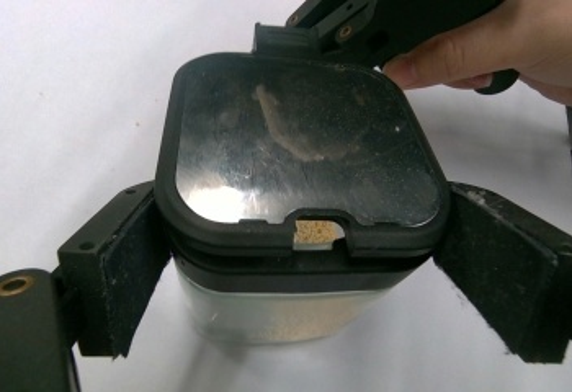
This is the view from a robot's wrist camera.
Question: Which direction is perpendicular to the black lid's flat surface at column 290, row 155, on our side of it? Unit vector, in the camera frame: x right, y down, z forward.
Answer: x=0.16, y=-0.52, z=-0.84

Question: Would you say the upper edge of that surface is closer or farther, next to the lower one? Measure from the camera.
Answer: Farther.

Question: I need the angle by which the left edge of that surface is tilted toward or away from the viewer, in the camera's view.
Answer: Toward by 12 degrees.

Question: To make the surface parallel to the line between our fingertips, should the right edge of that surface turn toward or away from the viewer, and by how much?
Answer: Turn it toward the viewer by 6 degrees.

